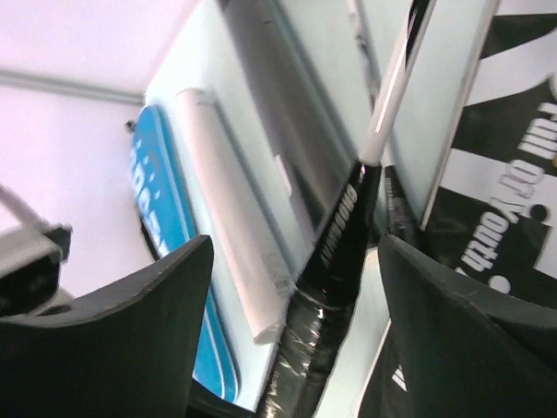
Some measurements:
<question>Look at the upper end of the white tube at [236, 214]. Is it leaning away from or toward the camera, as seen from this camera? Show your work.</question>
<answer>Ends: upper [187, 89]; lower [284, 337]
Axis, lower to upper (right, down, forward): x=-0.37, y=-0.77, z=0.52
Result: away from the camera</answer>
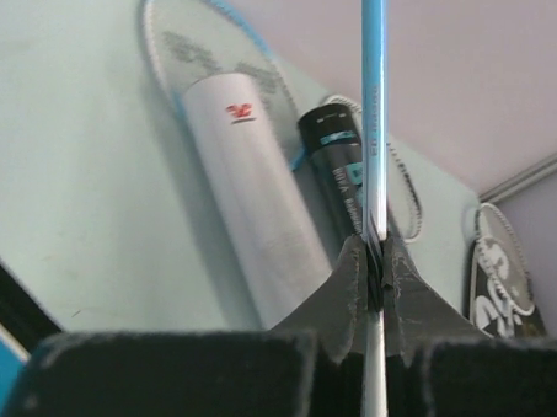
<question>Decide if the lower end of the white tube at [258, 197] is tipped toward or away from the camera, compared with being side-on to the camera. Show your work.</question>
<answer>Ends: lower [302, 314]; upper [213, 76]
Axis, upper to lower (right, down, forward): x=0.34, y=0.91, z=-0.24
Result: toward the camera</answer>
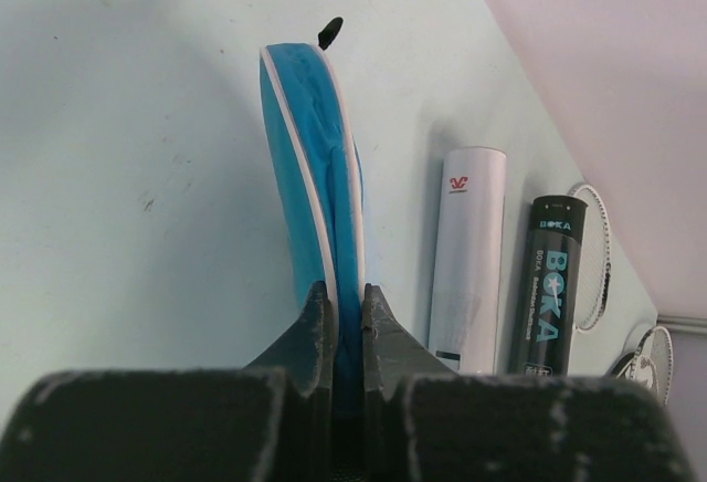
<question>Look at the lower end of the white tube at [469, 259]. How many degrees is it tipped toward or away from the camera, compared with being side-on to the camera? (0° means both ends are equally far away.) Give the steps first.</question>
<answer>Ends: lower [463, 373]; upper [475, 147]
Axis, upper to lower (right, down, forward): x=-0.08, y=0.99, z=-0.08
Result: toward the camera by 3 deg</answer>
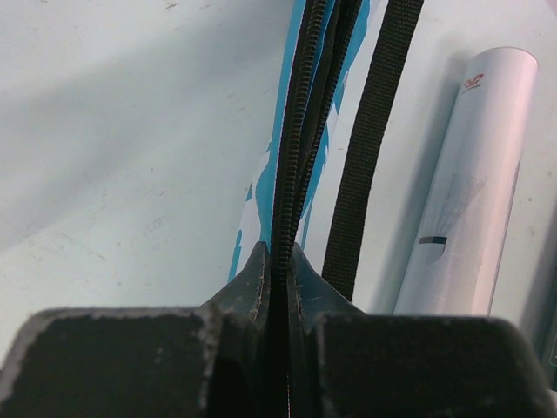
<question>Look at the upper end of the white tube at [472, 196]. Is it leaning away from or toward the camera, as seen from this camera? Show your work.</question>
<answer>Ends: upper [506, 48]; lower [441, 330]
Axis, lower to upper (right, down, forward): x=0.36, y=-0.89, z=0.28
Result: away from the camera</answer>
